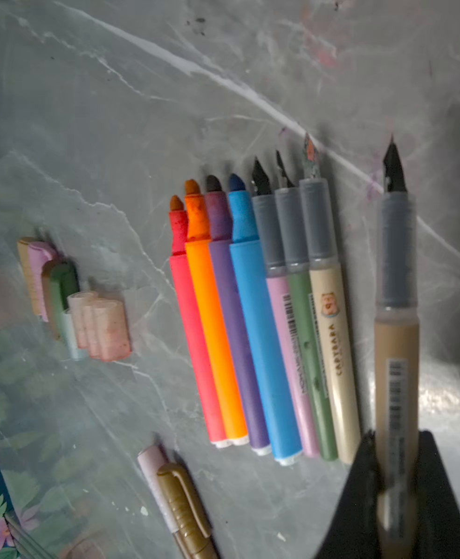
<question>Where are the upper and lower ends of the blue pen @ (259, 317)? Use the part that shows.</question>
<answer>(231, 174) and (289, 464)</answer>
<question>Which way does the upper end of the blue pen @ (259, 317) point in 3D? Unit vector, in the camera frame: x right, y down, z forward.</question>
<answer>[-0.20, -0.98, -0.08]</answer>
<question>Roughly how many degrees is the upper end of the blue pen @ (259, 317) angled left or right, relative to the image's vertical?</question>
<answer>11 degrees left</answer>
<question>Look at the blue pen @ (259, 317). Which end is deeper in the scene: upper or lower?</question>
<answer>lower</answer>
